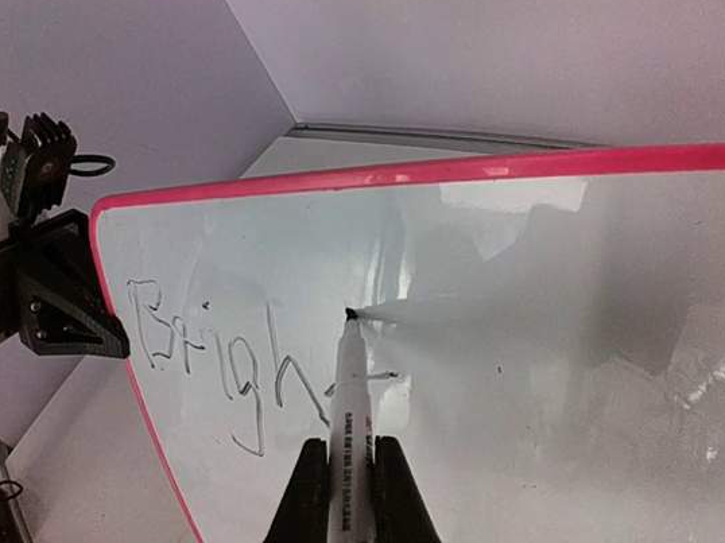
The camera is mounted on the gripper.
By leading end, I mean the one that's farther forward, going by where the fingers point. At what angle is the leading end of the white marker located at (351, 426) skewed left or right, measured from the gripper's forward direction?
Right by 1 degree.
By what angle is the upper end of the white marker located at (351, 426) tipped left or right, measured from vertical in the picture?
Right by 1 degree.
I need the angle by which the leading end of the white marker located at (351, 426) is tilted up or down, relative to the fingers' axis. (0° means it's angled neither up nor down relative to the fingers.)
Down by 13 degrees.
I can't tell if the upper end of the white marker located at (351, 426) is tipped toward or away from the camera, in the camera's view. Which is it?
Away.
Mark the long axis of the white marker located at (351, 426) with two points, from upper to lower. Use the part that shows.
(353, 310) and (349, 542)
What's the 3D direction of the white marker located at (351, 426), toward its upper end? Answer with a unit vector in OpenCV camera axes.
x=-0.01, y=-0.33, z=0.94
